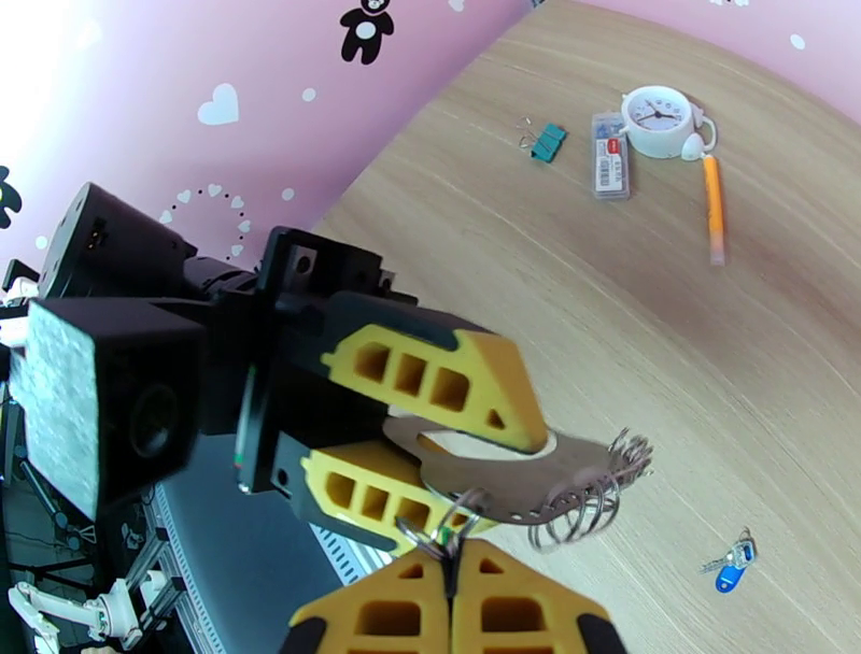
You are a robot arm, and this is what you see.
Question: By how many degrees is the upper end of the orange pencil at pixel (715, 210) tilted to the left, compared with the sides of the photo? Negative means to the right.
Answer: 4

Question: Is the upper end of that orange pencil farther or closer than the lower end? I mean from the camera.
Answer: farther

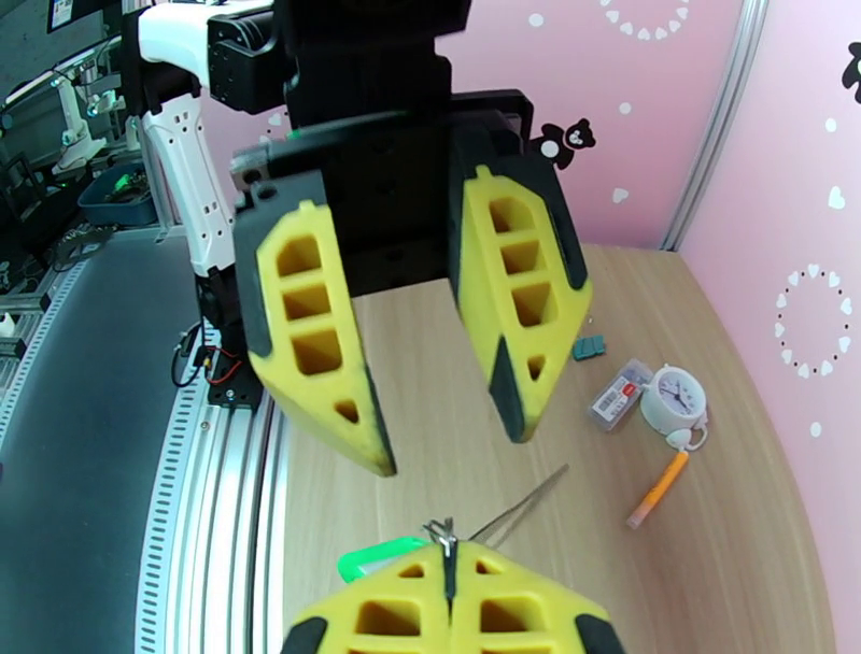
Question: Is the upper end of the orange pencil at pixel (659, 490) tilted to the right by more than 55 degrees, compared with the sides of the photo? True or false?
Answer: false

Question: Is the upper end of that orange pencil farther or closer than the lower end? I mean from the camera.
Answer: farther

